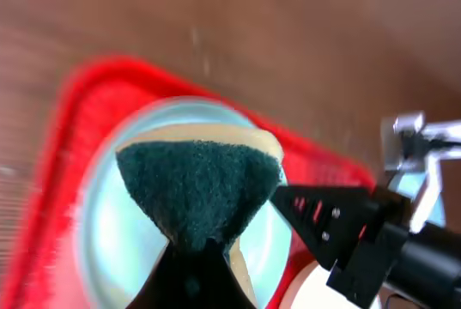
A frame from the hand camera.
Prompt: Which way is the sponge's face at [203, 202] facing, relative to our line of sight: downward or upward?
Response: down

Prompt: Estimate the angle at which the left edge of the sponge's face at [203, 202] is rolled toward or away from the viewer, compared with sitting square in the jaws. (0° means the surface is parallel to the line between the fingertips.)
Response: toward by 4°

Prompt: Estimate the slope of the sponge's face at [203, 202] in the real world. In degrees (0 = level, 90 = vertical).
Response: 33°

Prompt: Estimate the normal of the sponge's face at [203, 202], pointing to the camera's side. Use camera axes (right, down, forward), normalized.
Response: [0.20, 0.16, -0.97]

